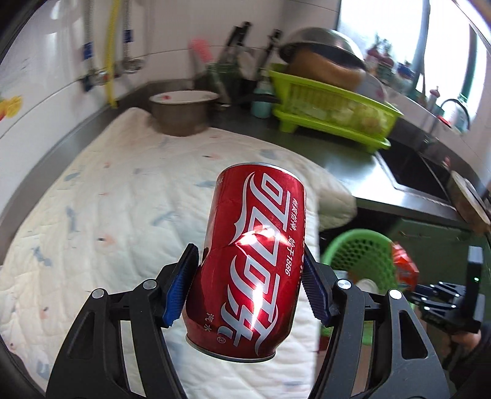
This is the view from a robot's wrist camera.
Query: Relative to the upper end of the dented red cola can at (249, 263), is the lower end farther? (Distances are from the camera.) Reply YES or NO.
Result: NO
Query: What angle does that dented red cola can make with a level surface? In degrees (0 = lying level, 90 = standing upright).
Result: 14 degrees
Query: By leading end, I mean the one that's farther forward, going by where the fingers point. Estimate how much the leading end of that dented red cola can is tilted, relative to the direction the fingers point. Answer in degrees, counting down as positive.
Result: -45
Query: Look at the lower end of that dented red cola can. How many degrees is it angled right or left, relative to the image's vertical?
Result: 9 degrees left
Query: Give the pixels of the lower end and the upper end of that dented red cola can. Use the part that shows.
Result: (231, 361) and (264, 163)
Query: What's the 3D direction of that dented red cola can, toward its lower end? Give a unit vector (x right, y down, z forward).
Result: [-0.16, 0.86, -0.49]
